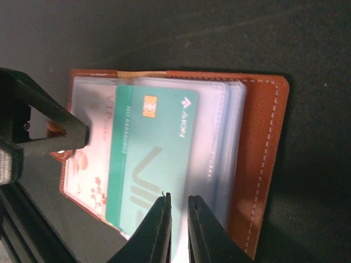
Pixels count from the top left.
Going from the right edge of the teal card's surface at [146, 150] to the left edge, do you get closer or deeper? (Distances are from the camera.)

Deeper

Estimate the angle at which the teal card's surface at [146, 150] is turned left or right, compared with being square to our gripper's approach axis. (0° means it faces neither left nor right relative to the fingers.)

Left by 36 deg

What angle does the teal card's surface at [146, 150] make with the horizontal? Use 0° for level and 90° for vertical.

1 deg

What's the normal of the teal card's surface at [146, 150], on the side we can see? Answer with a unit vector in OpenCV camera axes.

x=-0.57, y=0.03, z=-0.82

